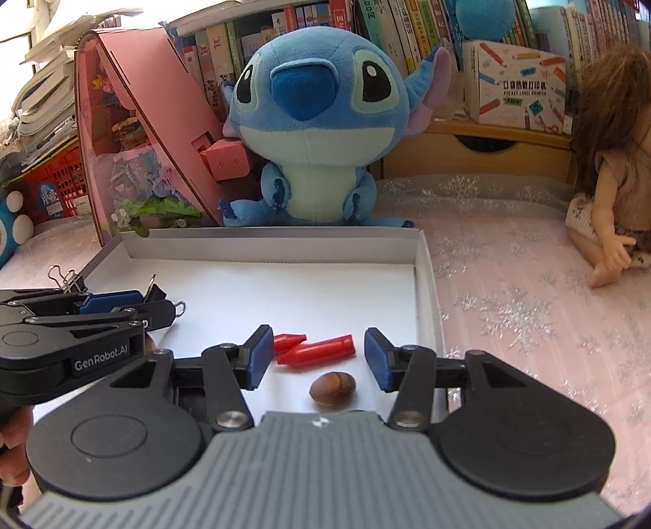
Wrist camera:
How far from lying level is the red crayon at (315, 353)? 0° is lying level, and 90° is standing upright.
1°
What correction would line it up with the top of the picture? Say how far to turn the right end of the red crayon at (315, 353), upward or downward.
turn it 13° downward
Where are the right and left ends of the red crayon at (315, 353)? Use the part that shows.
(354, 344) and (277, 361)
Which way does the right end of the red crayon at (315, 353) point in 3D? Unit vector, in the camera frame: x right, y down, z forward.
(0.97, -0.21, 0.08)
